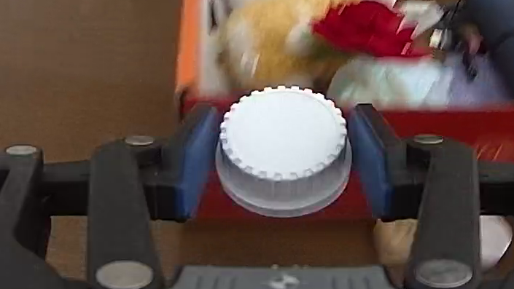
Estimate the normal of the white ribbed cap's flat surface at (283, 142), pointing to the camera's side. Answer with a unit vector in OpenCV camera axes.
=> x=-0.12, y=-0.57, z=-0.81
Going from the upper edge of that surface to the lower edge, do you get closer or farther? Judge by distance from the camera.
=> Closer.
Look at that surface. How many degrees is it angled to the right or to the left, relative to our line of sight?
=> 6 deg left.
